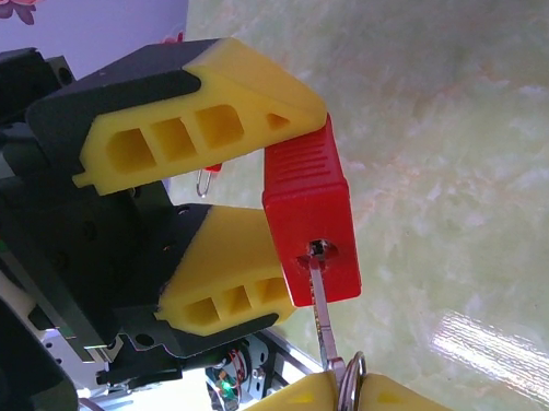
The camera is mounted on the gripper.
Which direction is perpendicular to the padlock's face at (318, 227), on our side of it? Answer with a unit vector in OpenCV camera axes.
x=-0.01, y=0.58, z=-0.81
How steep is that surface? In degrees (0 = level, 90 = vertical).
63°.
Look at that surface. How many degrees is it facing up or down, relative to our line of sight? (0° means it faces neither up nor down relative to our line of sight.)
39° down.
